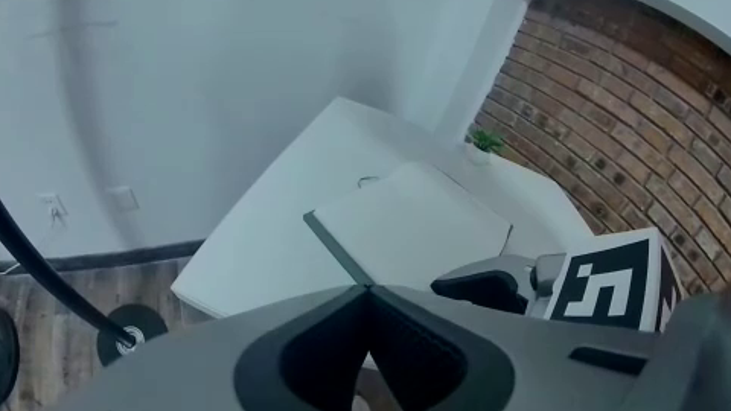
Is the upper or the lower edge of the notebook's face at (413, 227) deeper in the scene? The upper edge
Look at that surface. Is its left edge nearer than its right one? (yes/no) Yes
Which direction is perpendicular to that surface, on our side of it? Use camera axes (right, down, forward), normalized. [0.28, -0.70, -0.66]
